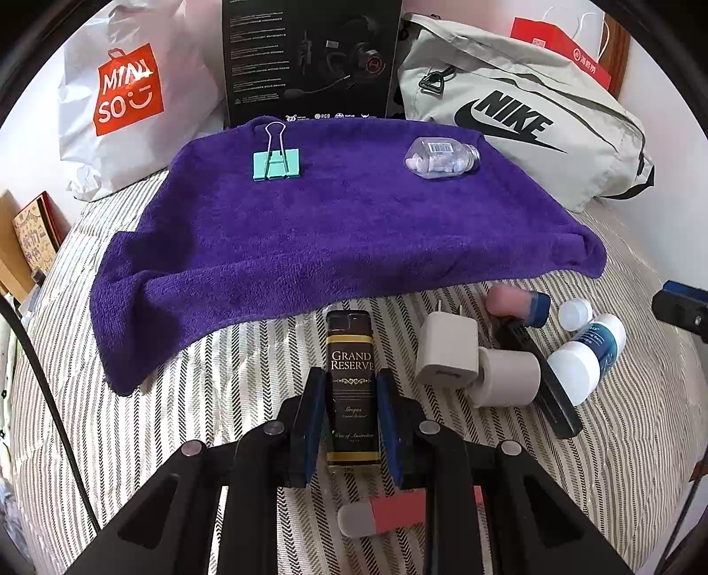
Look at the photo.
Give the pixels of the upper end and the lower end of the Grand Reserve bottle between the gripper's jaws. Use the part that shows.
(347,309) and (355,466)
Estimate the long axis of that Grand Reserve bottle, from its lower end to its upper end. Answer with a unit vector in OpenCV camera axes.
(-0.05, -0.79, 0.61)
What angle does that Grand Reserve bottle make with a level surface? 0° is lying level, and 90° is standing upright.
3°
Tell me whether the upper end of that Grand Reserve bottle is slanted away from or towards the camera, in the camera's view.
away
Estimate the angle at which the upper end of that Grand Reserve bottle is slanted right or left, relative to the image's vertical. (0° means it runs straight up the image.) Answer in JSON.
{"direction": "left", "degrees": 3}
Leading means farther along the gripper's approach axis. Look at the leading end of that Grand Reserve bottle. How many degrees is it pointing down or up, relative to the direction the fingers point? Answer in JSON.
{"direction": "up", "degrees": 41}
